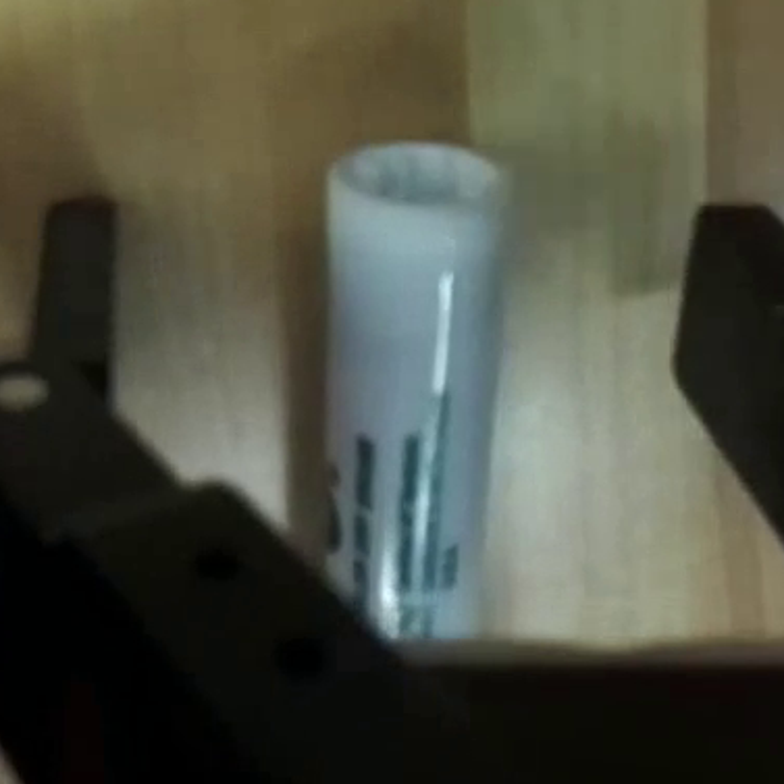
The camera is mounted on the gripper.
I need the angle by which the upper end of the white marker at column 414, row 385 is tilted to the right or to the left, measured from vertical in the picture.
2° right.
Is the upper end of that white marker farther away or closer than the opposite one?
Closer.
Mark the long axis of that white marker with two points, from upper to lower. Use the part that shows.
column 422, row 144 and column 406, row 638
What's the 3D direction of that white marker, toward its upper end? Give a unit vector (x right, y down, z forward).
(0.04, -0.90, -0.44)
